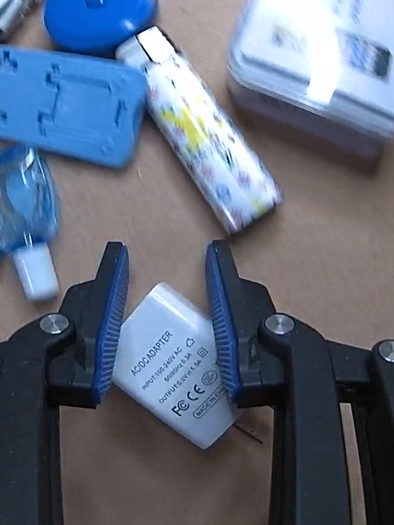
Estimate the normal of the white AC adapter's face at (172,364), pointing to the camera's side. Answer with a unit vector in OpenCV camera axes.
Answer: x=-0.10, y=-0.23, z=-0.97
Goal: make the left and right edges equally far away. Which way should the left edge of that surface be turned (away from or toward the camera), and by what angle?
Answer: Turn it toward the camera by 9°
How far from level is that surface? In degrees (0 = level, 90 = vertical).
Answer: 14°
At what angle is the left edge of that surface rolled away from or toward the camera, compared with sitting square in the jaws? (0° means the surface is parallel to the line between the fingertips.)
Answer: Away by 10°
